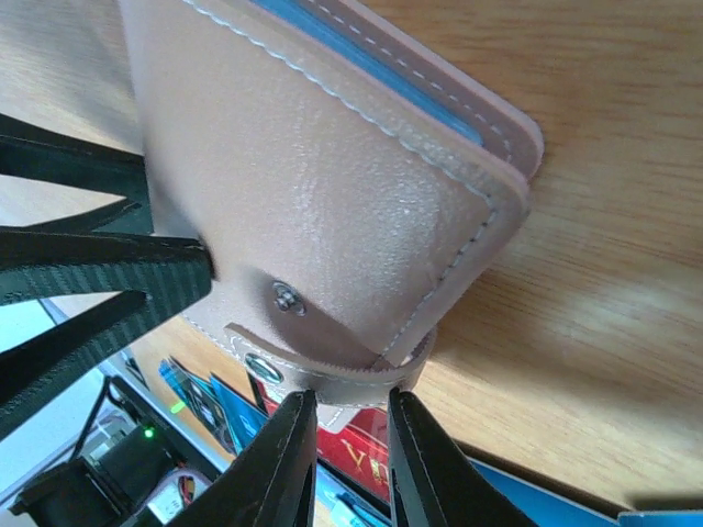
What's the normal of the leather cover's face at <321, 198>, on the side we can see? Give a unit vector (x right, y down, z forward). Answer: x=-0.60, y=0.55, z=-0.58
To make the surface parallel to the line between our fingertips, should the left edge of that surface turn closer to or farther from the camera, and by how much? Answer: turn it 37 deg closer to the camera
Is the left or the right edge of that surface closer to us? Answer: right
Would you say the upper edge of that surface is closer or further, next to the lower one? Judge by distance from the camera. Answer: closer
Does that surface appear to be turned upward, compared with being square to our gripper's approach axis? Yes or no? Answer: no
